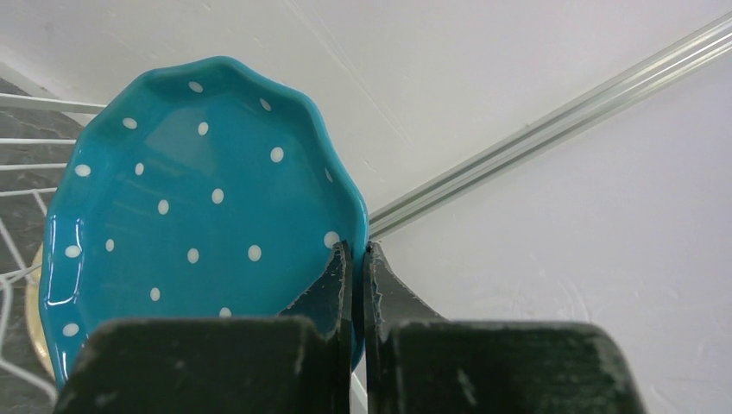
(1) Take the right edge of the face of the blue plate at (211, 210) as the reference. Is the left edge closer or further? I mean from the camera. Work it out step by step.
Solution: Normal (right, down, forward): [-0.37, -0.06, -0.93]
Result: Further.
